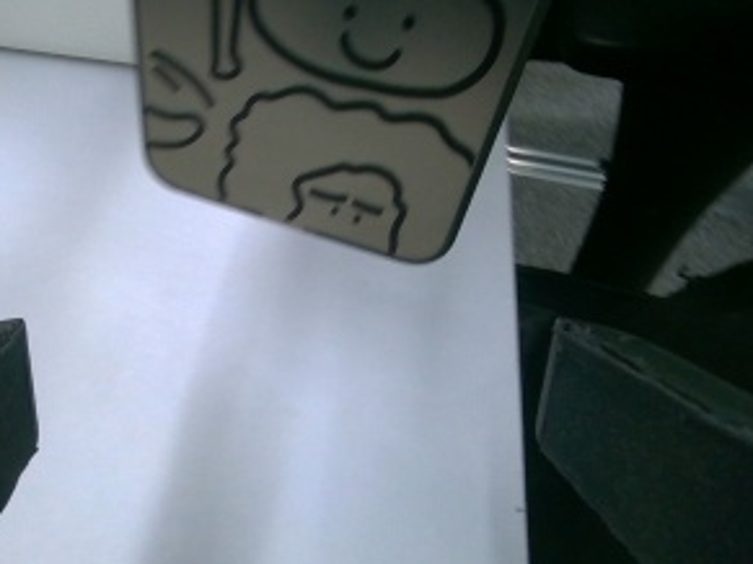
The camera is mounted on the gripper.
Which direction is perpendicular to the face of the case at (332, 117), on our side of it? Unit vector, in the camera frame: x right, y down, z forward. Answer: (-0.23, 0.59, -0.77)
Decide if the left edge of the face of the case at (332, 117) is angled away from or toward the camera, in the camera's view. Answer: Away from the camera
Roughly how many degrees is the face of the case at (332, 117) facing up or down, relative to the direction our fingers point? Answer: 26 degrees down
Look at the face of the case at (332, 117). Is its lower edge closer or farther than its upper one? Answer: Farther
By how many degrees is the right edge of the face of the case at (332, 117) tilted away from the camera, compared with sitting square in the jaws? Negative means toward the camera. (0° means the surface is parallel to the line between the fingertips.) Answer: -24
